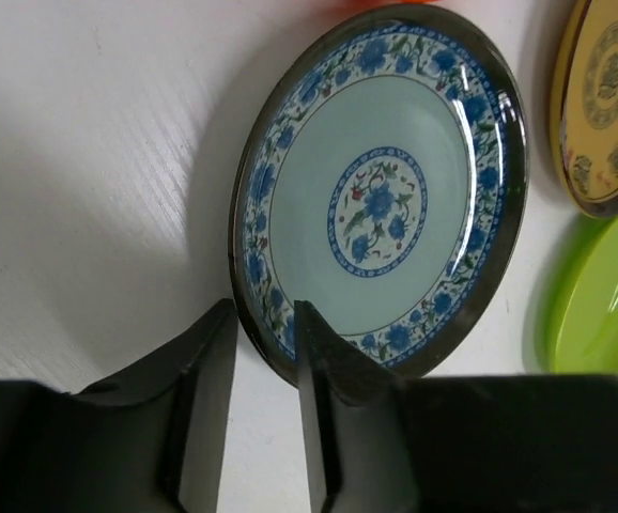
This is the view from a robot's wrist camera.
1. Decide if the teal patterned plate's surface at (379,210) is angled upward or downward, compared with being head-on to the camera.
down
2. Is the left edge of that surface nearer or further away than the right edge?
nearer
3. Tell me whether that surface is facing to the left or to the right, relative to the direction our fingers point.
right
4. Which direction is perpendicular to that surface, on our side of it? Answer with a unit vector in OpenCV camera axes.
(0.53, 0.25, -0.81)
